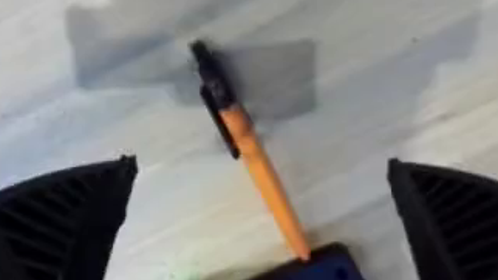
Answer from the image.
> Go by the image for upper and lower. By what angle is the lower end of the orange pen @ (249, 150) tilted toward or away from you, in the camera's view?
Away by 36 deg
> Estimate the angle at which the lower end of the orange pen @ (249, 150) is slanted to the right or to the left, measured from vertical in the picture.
Right by 28 deg
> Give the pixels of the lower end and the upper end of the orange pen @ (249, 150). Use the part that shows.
(308, 259) and (192, 43)
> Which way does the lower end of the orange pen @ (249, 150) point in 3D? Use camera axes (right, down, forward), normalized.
x=0.39, y=0.74, z=0.55
